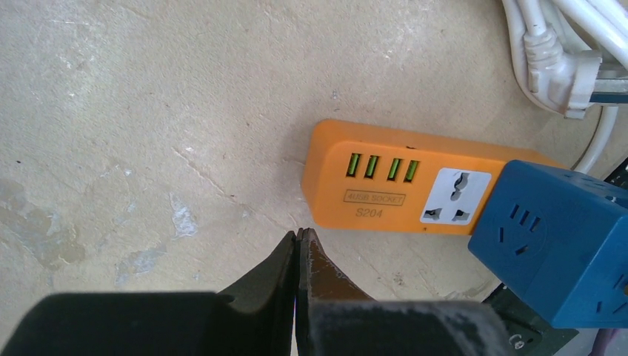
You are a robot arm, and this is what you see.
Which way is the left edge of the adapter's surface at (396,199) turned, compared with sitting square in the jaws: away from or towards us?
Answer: Towards us
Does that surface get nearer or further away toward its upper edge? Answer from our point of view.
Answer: Nearer
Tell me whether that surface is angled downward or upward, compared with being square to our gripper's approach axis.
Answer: Upward
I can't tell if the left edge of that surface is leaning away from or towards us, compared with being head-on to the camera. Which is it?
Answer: Towards us
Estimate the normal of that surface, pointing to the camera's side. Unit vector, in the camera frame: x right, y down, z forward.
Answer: (0.19, 0.43, -0.88)
